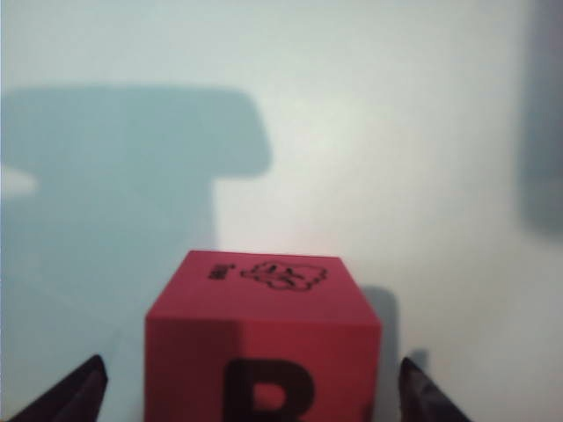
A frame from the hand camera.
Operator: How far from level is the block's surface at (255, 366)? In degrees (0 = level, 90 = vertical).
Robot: 2°
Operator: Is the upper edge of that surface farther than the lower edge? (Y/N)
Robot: N
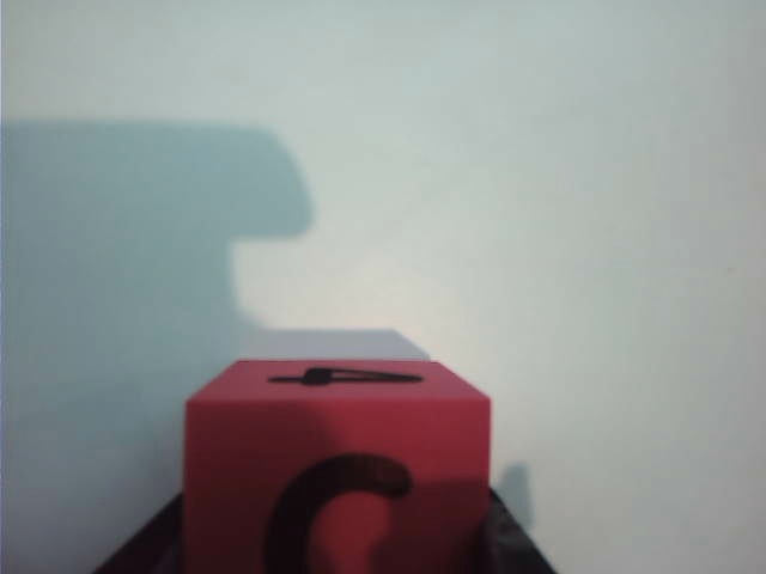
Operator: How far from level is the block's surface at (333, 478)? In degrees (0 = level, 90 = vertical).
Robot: 4°
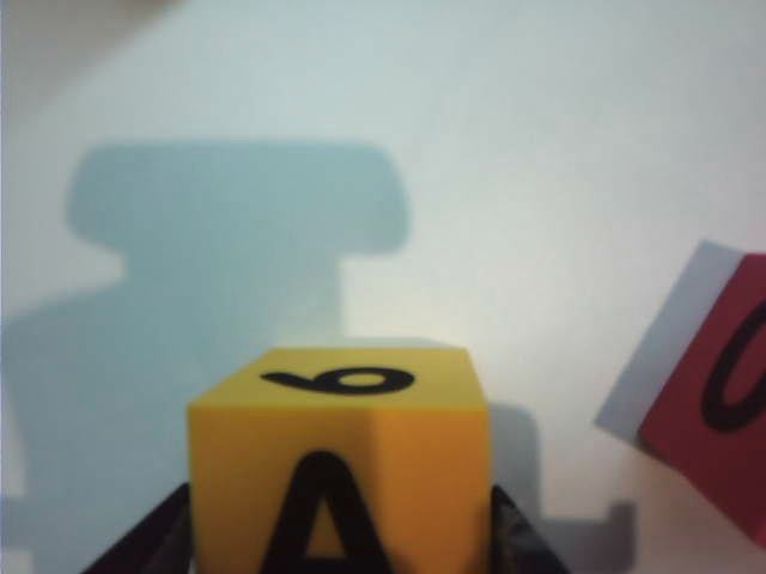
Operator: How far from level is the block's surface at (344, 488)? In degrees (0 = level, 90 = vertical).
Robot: 3°
